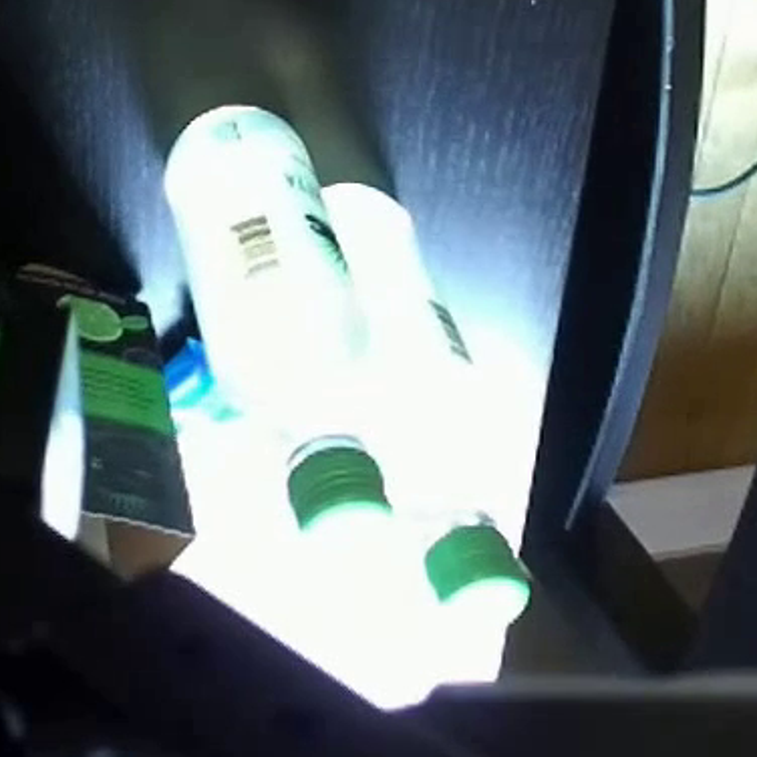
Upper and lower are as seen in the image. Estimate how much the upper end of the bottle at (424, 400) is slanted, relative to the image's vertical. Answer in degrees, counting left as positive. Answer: 15
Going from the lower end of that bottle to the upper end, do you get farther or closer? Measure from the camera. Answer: Farther.
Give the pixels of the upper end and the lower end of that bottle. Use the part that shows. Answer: (365, 177) and (486, 636)
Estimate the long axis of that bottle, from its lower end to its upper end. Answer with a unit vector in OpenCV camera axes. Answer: x=-0.17, y=-0.75, z=0.64
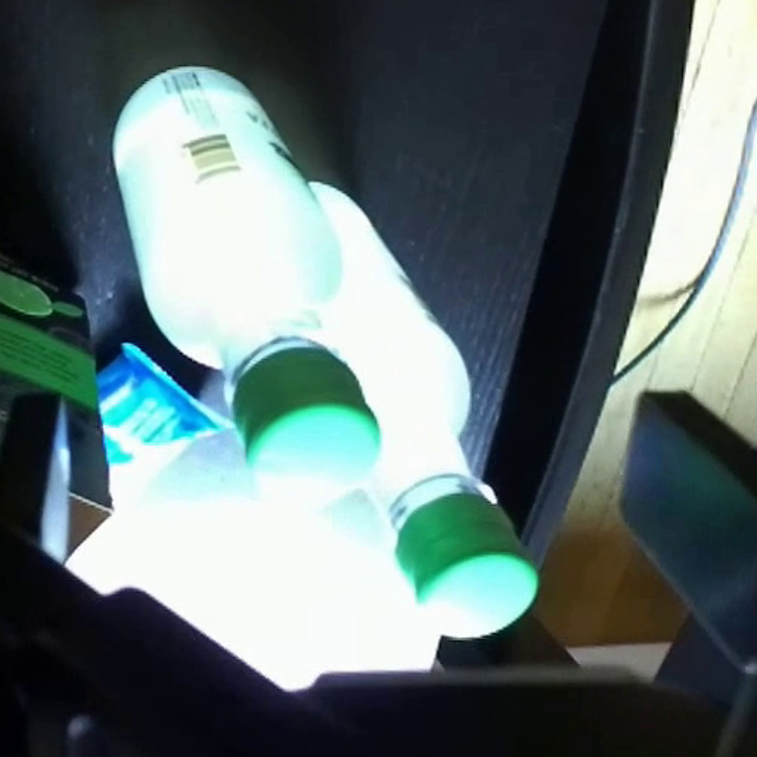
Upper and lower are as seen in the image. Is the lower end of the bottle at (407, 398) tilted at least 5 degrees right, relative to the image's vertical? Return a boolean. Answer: True
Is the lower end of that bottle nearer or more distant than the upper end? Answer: Nearer.
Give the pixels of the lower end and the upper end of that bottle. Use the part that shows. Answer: (481, 636) and (337, 176)
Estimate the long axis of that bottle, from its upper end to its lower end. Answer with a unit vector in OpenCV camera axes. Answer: x=0.18, y=0.65, z=-0.74
